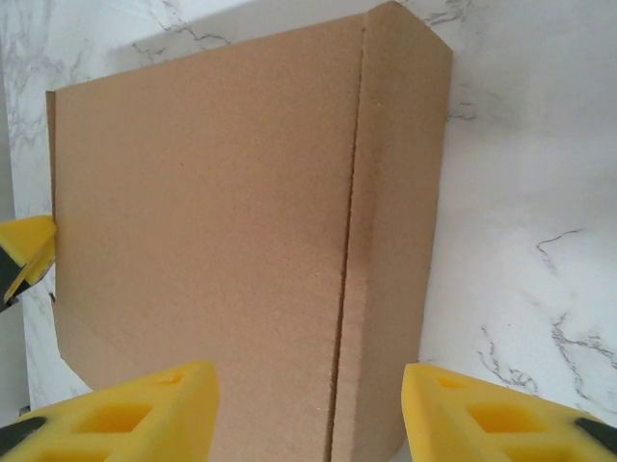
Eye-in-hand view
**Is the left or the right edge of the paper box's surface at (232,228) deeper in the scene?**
the left edge

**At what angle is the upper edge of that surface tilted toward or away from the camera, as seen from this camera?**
toward the camera by 7 deg

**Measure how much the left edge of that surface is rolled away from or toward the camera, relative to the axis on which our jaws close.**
away from the camera by 40 deg

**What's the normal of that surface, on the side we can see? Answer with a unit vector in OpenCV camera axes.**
(-0.64, 0.08, -0.76)

